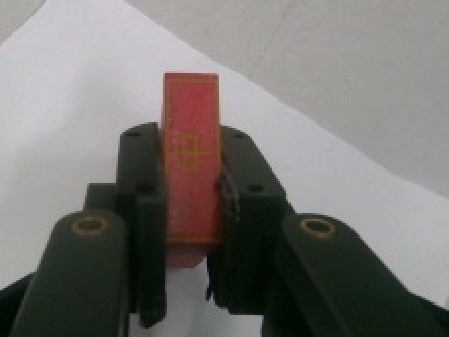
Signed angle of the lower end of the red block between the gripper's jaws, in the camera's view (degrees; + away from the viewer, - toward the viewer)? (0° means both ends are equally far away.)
-20
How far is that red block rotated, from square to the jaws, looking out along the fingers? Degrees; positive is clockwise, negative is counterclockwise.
0
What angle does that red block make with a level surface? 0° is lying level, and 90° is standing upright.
1°
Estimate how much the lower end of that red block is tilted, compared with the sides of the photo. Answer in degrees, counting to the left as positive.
-2
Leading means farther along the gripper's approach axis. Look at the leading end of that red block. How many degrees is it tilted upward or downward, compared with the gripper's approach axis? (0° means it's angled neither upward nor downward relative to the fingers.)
58° up
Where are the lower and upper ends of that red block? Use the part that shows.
[196, 266] and [190, 72]
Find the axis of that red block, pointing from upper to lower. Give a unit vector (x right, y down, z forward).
(0.05, 0.94, -0.33)
